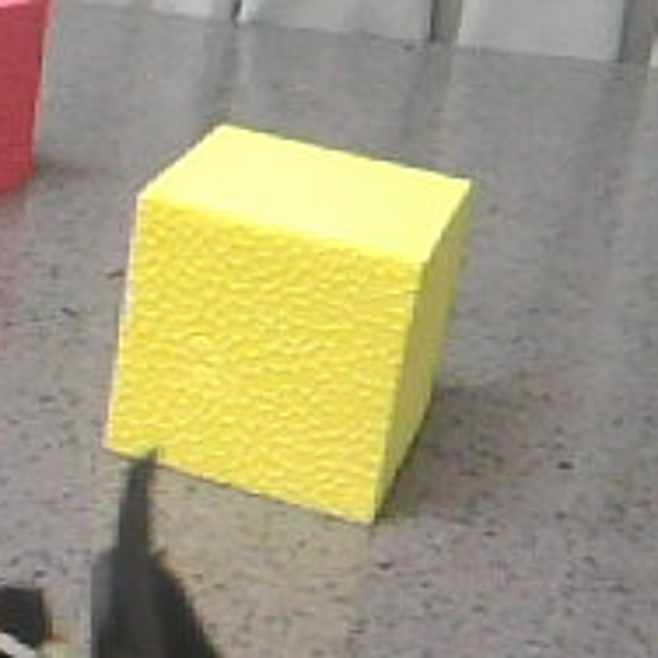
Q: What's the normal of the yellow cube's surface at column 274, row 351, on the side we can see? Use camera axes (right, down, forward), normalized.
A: (-0.24, 0.34, -0.91)
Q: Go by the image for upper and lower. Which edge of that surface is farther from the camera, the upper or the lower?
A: The lower edge
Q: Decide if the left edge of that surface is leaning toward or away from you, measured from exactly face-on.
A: Away
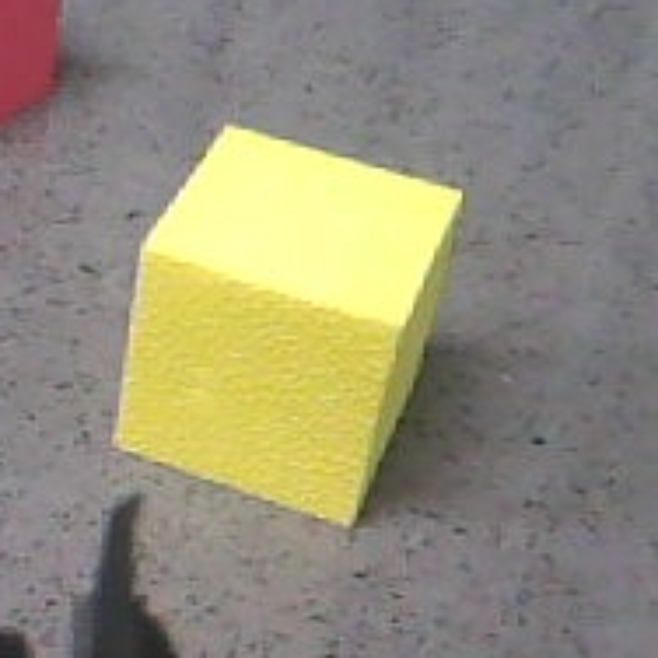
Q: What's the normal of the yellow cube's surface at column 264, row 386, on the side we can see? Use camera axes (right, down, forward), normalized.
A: (-0.28, 0.54, -0.79)
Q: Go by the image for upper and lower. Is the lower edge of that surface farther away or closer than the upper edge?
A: Farther away
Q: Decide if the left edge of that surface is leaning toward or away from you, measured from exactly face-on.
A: Away
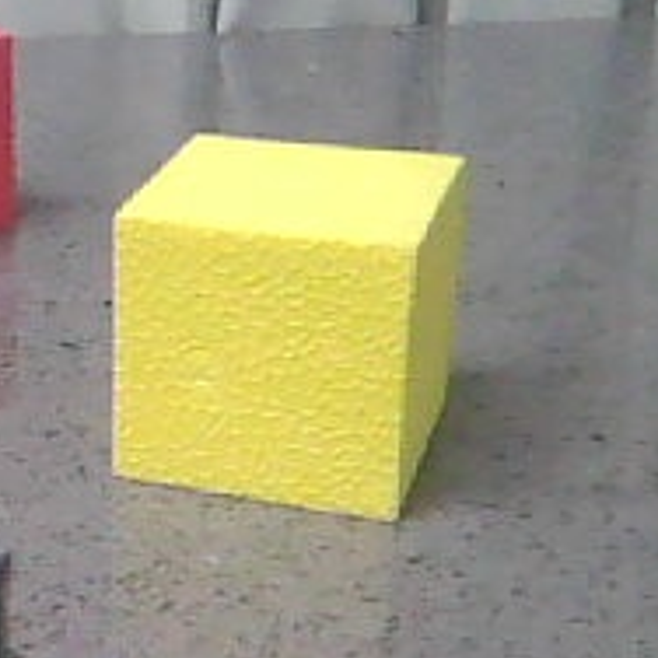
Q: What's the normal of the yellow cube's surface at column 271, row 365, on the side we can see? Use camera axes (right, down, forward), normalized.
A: (-0.22, 0.37, -0.90)
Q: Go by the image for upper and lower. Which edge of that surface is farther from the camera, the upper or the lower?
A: The lower edge
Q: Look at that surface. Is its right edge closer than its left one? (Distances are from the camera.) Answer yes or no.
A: Yes
